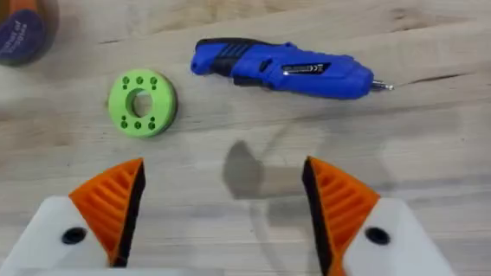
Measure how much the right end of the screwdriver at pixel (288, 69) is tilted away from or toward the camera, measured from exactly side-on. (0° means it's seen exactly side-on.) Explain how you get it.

Ends: right (392, 89); left (193, 50)
Axis, left to right (right, down, forward): x=0.96, y=0.25, z=-0.16
Result: toward by 5 deg

